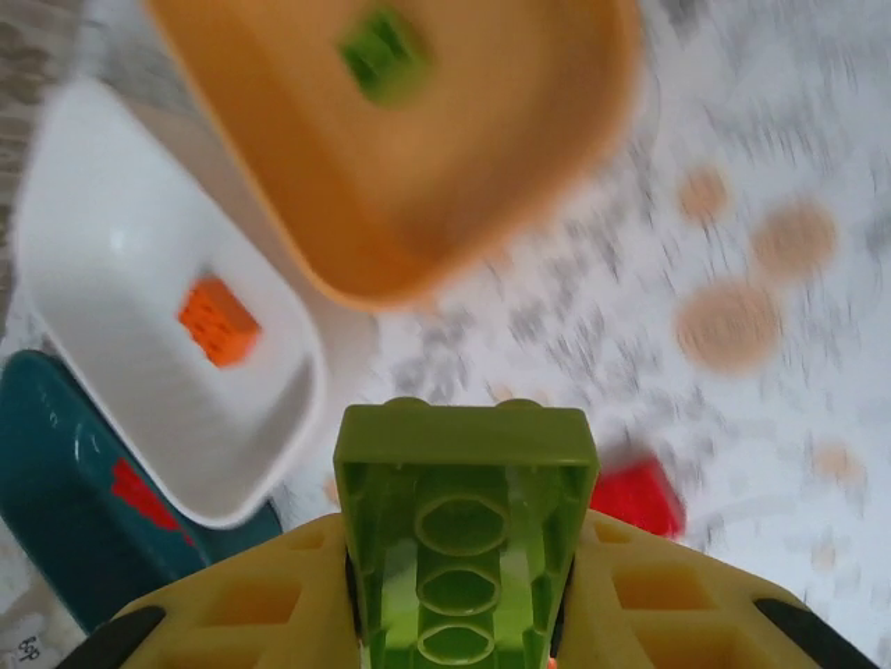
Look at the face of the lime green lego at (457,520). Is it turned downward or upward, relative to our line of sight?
Down.
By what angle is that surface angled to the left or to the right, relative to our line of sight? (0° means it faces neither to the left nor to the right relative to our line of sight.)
0°.
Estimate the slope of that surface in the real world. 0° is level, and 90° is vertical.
29°.
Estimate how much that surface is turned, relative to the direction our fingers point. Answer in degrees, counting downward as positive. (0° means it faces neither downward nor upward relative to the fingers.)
0
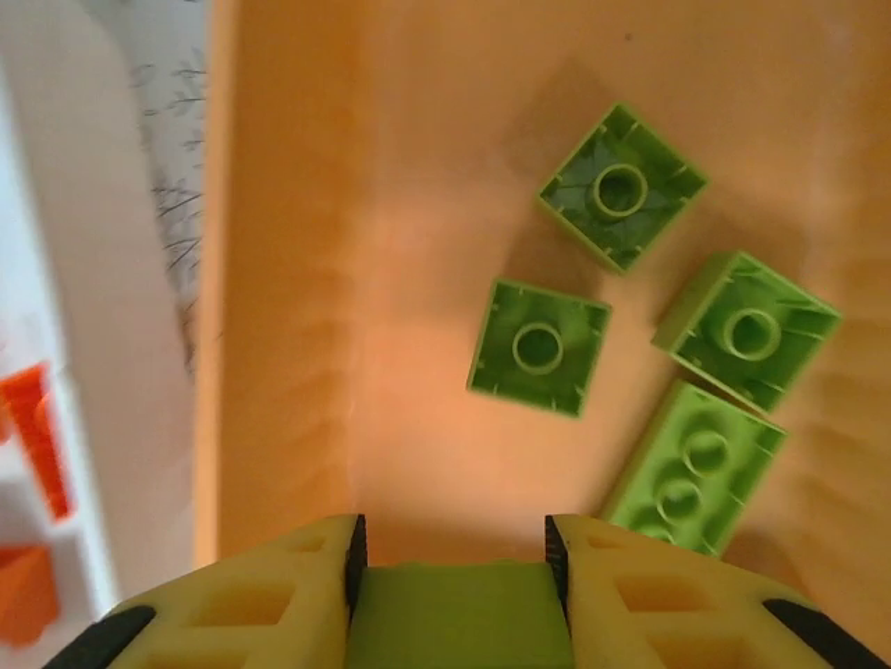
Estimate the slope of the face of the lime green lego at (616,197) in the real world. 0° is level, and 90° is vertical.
2°.
